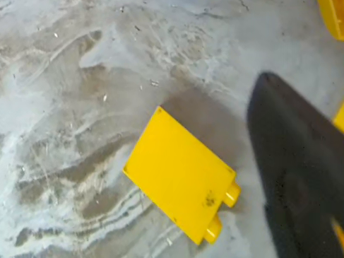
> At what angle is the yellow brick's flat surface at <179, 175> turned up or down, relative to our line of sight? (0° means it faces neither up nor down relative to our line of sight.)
Down by 6 degrees.
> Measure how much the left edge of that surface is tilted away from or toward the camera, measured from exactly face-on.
Toward by 1 degree.
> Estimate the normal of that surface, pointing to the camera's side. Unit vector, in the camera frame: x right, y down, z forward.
[0.02, 0.04, -1.00]
